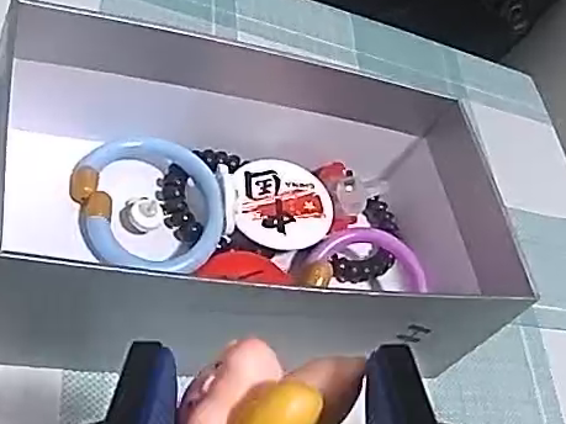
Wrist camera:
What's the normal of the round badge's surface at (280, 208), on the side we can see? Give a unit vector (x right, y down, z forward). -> [0.25, -0.56, -0.79]
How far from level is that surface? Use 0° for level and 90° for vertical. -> 12 degrees
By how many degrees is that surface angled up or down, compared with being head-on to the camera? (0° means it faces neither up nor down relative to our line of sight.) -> 36 degrees up
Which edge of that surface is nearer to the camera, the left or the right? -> the left edge
